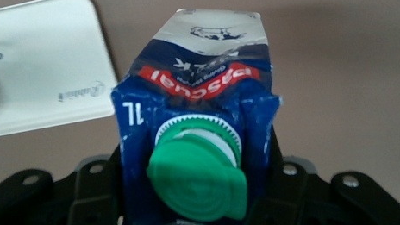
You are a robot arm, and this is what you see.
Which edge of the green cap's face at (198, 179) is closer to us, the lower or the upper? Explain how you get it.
Normal (right, down, forward): (-0.22, 0.45, -0.87)
Result: upper

